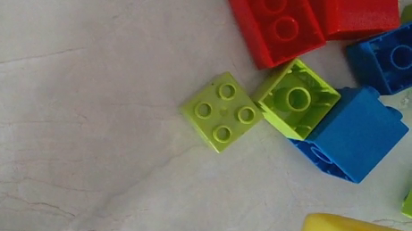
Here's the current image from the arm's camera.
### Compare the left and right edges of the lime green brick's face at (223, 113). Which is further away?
the right edge

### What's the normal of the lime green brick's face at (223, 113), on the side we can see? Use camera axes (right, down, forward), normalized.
x=0.21, y=0.00, z=-0.98

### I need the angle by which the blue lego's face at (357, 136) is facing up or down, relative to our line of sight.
down by 4°

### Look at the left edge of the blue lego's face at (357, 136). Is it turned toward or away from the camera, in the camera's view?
toward the camera

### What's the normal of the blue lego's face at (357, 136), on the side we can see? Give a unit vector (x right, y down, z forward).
x=0.23, y=0.02, z=-0.97

